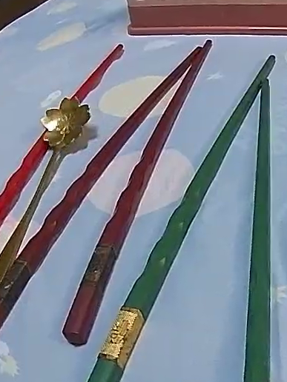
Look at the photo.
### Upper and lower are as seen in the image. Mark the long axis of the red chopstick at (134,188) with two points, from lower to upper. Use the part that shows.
(71,343) and (210,40)

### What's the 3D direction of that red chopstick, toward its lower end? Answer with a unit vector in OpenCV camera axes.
(-0.28, 0.65, -0.71)

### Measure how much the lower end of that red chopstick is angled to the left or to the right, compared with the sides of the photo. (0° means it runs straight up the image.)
to the left by 25 degrees

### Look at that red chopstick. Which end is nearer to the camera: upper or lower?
the lower end

